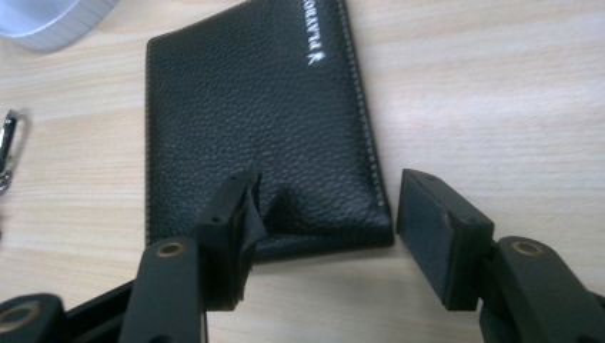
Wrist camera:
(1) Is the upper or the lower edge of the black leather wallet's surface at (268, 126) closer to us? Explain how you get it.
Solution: Normal (right, down, forward): x=-0.31, y=-0.21, z=-0.93
Result: Lower.
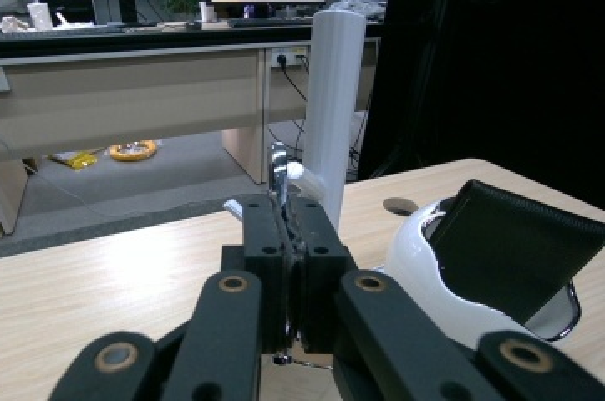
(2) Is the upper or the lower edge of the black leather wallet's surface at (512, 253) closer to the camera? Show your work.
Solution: Normal (right, down, forward): x=-0.13, y=0.39, z=-0.91
Result: Upper.
